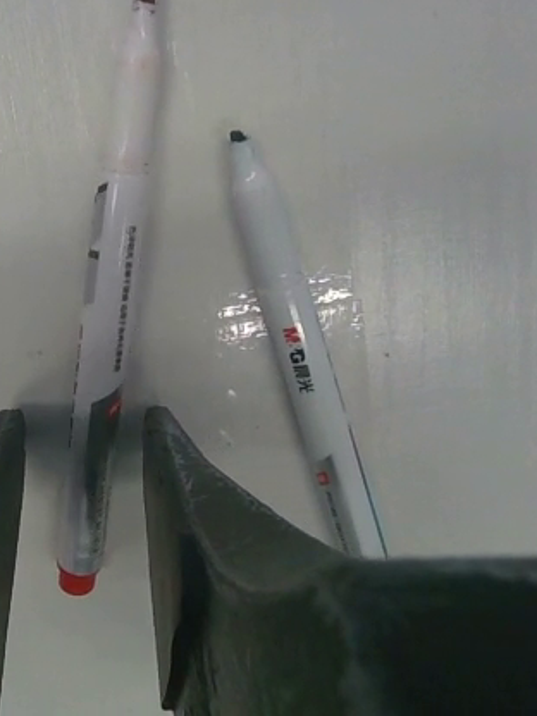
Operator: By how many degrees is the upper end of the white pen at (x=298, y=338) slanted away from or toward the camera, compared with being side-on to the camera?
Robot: 27° toward the camera
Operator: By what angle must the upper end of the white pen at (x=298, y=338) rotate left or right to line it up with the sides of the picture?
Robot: Turn it 17° right
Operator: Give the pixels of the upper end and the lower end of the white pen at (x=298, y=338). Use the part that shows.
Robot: (x=235, y=130) and (x=365, y=560)
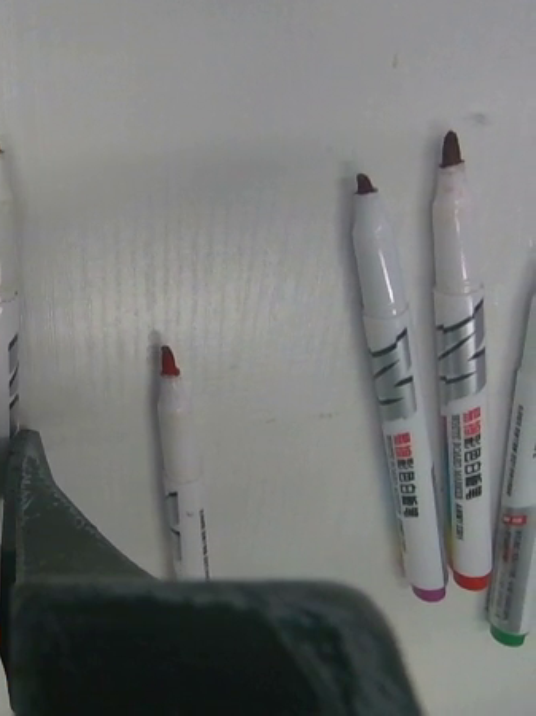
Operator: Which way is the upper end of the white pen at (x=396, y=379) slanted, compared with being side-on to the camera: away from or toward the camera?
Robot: Toward the camera
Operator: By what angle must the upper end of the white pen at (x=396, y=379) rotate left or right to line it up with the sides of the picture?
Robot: Turn it 9° right
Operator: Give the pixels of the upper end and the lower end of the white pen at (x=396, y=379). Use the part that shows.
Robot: (x=363, y=174) and (x=431, y=601)
